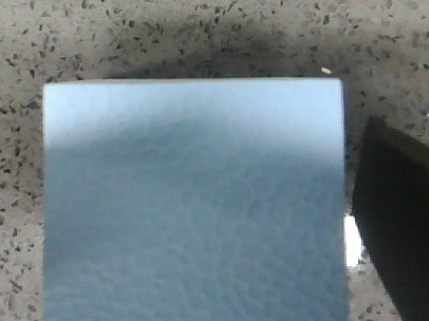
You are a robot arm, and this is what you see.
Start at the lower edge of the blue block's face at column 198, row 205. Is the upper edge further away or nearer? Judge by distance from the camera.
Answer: Nearer.
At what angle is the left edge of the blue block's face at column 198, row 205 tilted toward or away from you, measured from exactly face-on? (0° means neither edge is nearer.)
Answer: 1 deg toward.
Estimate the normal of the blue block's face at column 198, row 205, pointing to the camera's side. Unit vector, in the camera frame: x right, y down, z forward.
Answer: (0.04, 0.13, -0.99)
